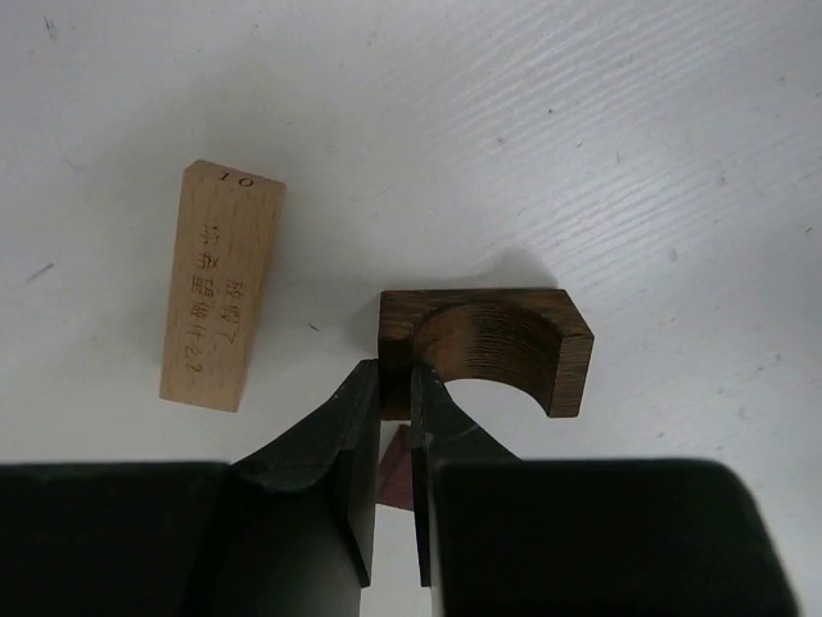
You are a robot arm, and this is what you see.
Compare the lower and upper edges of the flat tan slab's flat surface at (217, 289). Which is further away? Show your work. Normal (right, down, forward): [0.06, 0.48, -0.87]
Result: the lower edge
